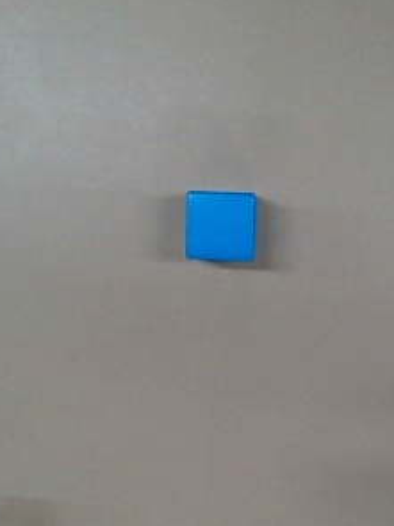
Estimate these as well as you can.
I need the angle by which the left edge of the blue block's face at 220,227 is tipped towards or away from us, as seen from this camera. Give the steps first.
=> Normal (right, down, forward): (-0.07, 0.03, -1.00)
Result: 2 deg away from us
